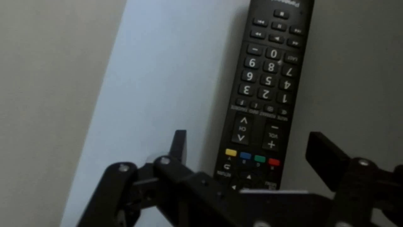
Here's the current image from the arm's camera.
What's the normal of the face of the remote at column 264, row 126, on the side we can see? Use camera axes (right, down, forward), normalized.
x=0.04, y=-0.11, z=-0.99
